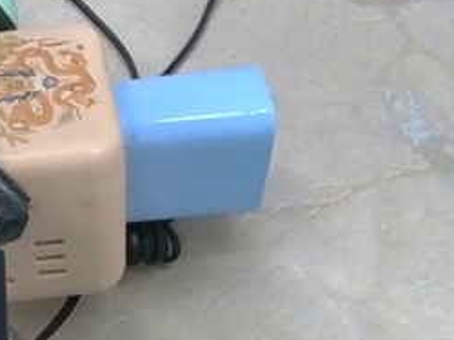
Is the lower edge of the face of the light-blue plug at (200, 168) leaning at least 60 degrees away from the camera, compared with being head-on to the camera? no
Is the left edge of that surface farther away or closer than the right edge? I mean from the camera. closer
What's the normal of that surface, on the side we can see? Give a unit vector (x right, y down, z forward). x=0.22, y=0.62, z=-0.75
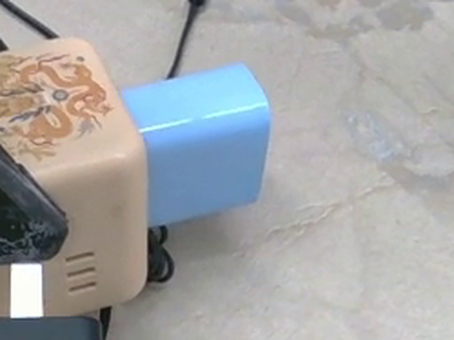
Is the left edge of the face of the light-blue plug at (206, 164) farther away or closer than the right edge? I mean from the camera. closer
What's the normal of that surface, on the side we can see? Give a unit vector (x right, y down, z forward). x=0.38, y=0.62, z=-0.69
